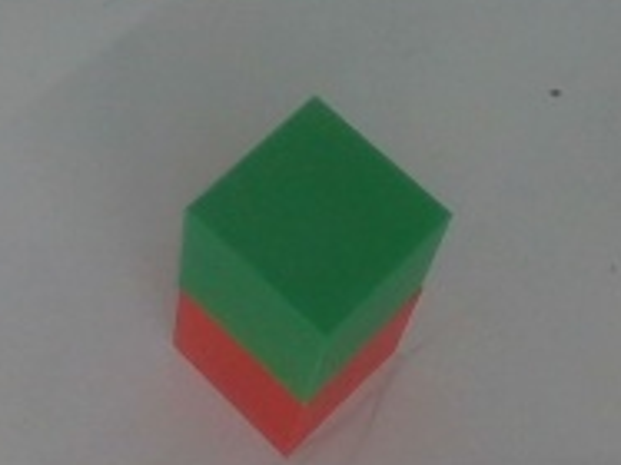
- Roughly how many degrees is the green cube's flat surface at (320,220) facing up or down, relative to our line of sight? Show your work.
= Normal (right, down, forward): x=0.10, y=-0.30, z=-0.95
Result: 18 degrees up
